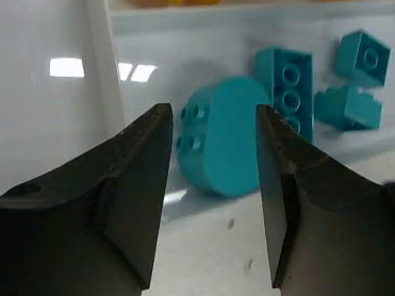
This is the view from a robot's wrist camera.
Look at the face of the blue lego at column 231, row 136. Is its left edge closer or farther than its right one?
Closer.
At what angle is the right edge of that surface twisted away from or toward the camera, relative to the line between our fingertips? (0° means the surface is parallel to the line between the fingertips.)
29 deg away.
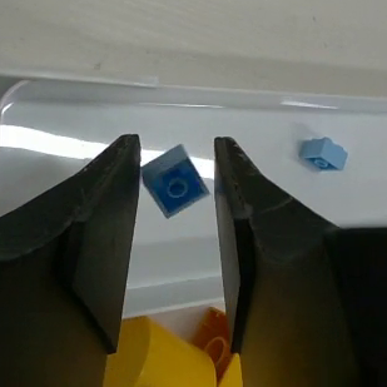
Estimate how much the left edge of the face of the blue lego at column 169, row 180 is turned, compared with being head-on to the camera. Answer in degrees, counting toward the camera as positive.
-6
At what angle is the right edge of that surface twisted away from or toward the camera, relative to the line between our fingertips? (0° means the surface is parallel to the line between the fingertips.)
2 deg toward.
